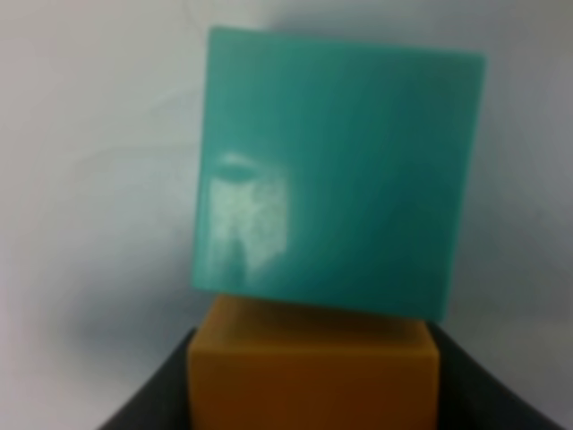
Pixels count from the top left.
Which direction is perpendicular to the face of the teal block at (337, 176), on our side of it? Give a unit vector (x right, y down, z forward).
[-0.07, 0.16, -0.99]
